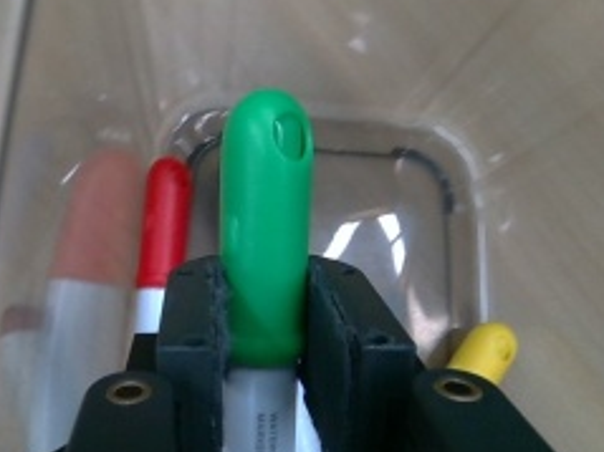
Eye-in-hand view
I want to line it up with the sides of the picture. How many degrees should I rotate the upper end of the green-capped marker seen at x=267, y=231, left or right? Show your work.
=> Ends: upper x=268, y=91; lower x=267, y=367
Result: 0°
